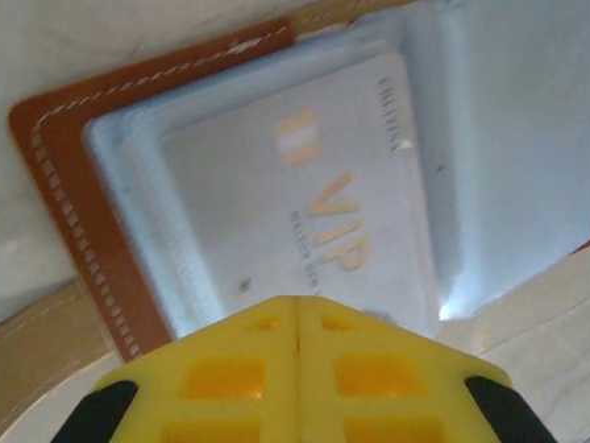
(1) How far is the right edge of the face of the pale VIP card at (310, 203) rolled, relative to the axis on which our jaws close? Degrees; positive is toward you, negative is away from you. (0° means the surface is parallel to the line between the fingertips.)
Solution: -24
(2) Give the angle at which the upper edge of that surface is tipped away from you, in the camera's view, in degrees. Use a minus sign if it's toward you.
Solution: -28
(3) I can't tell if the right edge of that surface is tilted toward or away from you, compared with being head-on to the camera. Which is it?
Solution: away
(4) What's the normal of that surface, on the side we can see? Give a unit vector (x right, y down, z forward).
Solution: x=0.40, y=0.45, z=-0.80
